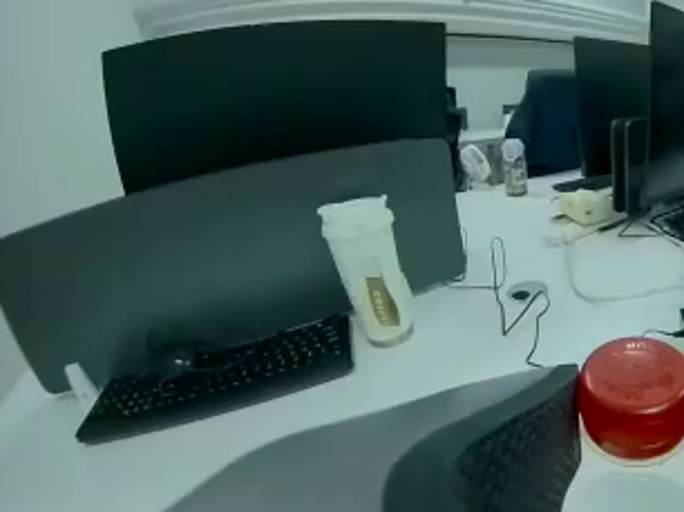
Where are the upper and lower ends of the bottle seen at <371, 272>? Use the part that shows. <350, 199> and <398, 342>
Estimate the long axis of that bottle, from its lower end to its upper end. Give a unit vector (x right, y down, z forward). x=-0.30, y=-0.92, z=-0.24
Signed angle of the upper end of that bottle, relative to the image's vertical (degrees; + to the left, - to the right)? 19
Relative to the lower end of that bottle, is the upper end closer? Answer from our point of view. Yes.
